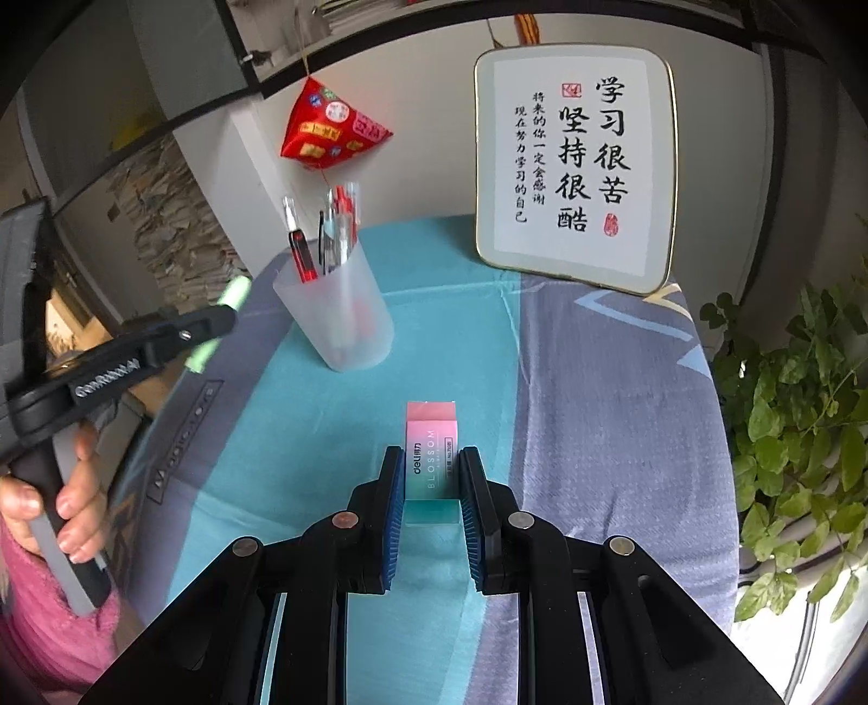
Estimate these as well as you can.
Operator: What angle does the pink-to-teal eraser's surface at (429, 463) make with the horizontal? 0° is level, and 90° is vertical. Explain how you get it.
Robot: Normal (right, down, forward): [0.02, -0.51, -0.86]
Up: [-0.25, -0.67, -0.70]
Result: 20 degrees.
